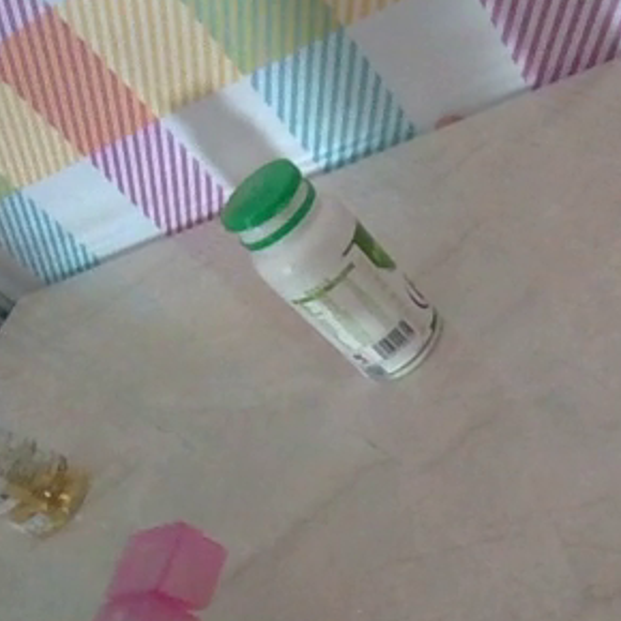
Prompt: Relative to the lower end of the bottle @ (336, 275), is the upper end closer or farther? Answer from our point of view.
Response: Closer.

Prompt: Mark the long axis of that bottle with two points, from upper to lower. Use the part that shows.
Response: (244, 180) and (420, 363)

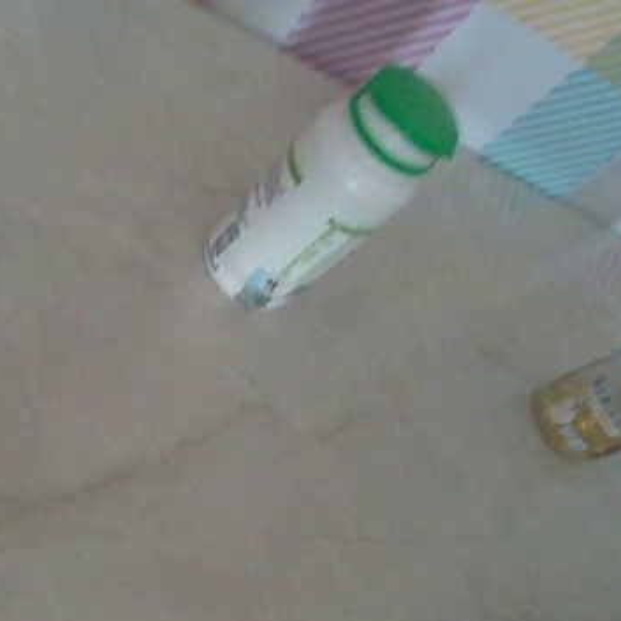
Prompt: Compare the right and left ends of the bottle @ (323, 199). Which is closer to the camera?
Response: The right end.

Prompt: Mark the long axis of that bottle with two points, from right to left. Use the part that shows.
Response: (437, 90) and (225, 292)

